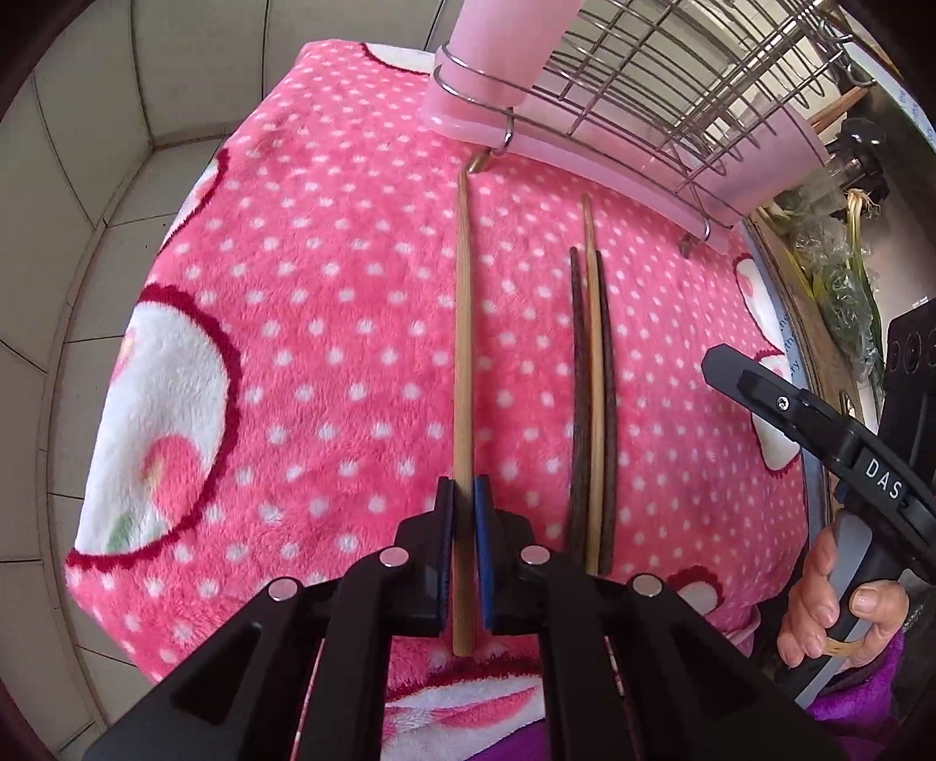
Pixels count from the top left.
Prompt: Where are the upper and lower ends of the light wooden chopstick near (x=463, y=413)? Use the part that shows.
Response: (x=463, y=170) and (x=463, y=656)

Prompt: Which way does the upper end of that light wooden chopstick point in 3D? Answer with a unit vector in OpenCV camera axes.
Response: (0.00, -0.91, 0.42)

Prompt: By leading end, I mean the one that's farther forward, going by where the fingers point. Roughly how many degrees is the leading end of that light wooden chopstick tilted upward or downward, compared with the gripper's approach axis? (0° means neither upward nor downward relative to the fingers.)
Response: up by 52°

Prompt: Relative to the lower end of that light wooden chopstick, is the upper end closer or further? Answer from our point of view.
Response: further

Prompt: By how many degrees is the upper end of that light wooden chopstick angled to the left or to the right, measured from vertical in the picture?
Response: 0°

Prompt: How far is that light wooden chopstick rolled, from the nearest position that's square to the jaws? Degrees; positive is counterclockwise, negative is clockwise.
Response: 0

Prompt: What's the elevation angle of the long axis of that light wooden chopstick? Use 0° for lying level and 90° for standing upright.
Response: 6°

